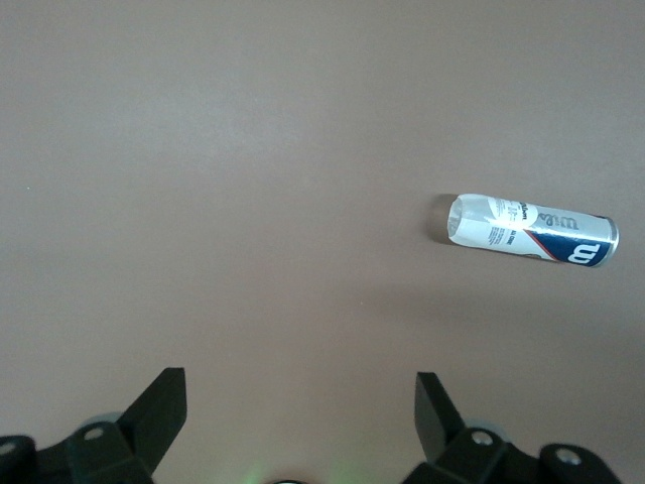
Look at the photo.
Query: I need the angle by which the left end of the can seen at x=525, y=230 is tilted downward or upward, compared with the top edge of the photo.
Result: 11 degrees up
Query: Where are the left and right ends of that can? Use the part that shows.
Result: x=449, y=214 and x=616, y=248
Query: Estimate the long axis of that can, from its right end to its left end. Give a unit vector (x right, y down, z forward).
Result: x=-0.98, y=-0.19, z=0.01
